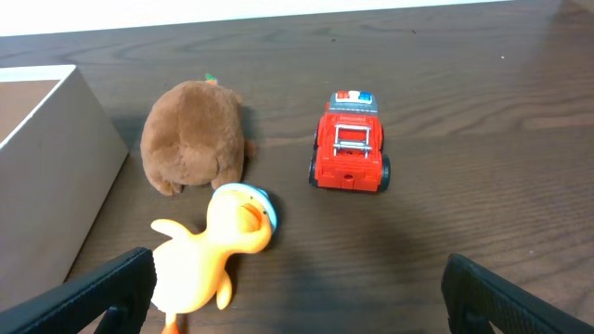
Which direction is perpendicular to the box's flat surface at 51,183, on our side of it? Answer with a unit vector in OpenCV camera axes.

(1.00, -0.02, 0.02)

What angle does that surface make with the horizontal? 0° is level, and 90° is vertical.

88°

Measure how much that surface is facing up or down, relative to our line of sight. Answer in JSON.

{"direction": "up", "degrees": 1}

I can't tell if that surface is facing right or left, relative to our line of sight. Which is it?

Right

